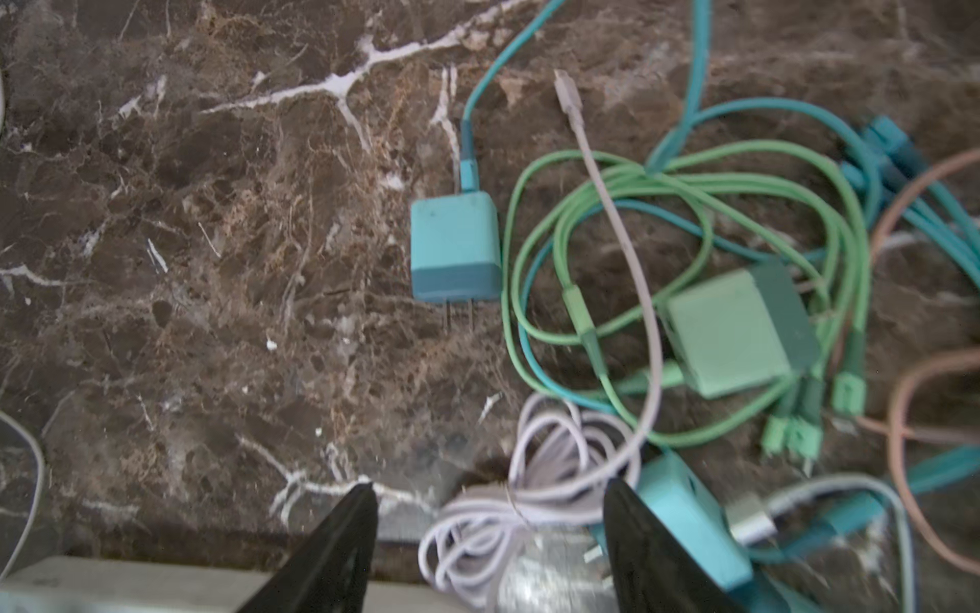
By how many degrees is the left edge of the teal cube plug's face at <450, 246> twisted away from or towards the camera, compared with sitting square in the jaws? 11° away
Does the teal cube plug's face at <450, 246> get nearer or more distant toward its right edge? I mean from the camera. Nearer
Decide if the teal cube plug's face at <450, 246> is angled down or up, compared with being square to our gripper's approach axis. Up
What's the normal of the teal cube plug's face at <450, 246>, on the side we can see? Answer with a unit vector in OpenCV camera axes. x=-0.18, y=-0.05, z=-0.98
